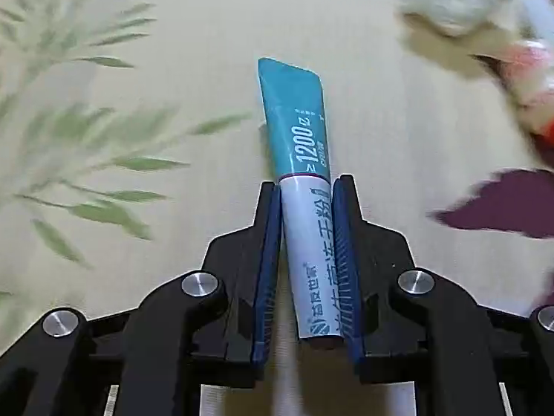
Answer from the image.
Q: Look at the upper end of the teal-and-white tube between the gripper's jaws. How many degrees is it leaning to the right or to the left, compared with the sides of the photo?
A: 7° to the left
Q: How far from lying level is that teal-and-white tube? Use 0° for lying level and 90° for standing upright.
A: 10°
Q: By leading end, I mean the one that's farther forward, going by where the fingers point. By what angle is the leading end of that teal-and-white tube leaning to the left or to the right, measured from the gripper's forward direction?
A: 6° to the left
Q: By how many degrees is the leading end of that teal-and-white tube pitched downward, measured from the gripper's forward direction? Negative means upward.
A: -24
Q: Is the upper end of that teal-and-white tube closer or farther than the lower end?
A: farther
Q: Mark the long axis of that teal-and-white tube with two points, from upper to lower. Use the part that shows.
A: column 287, row 55 and column 321, row 338
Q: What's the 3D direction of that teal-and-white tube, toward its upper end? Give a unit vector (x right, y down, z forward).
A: (-0.05, -0.82, 0.57)
